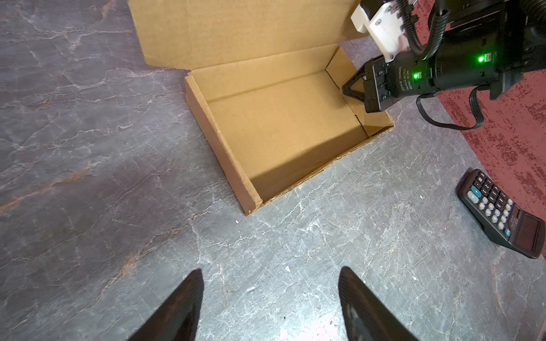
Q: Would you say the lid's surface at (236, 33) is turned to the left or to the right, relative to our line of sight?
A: Right.
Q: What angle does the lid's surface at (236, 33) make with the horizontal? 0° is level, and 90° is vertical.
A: 89 degrees.
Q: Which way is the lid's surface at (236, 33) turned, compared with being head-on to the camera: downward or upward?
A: Down.
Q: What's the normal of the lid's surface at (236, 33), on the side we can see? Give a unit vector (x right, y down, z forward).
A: [0.49, 0.86, -0.15]
